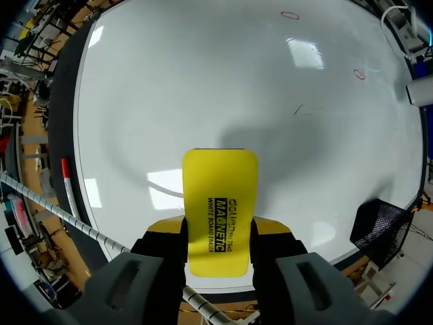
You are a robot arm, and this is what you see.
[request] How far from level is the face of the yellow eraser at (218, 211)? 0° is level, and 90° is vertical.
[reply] 3°
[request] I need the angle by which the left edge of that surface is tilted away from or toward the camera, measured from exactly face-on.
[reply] away from the camera by 1°
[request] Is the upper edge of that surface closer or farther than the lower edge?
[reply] closer
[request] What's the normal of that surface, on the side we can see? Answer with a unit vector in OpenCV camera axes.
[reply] [-0.02, 0.09, -1.00]
